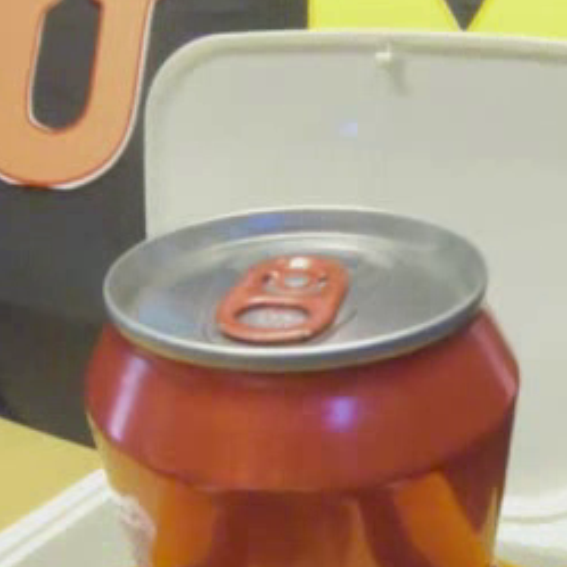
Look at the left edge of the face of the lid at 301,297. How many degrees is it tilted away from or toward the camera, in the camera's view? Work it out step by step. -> Normal (right, down, forward): (-0.07, -0.87, -0.50)
Result: 7 deg away.
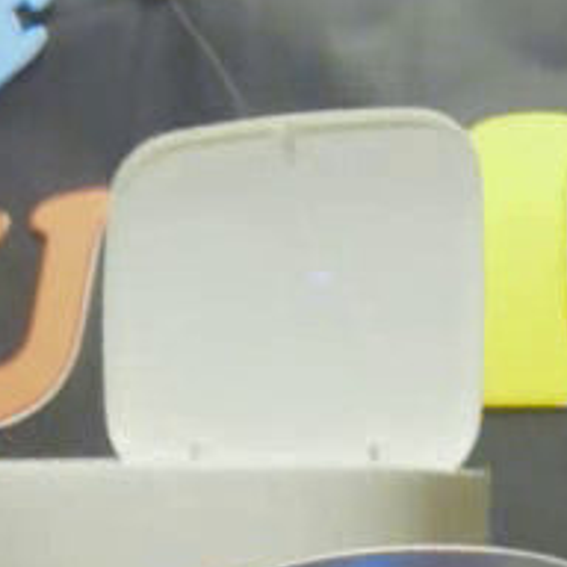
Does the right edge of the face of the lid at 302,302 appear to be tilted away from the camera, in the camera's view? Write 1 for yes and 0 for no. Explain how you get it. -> Normal (right, down, forward): (-0.35, -0.17, -0.92)
Result: 0
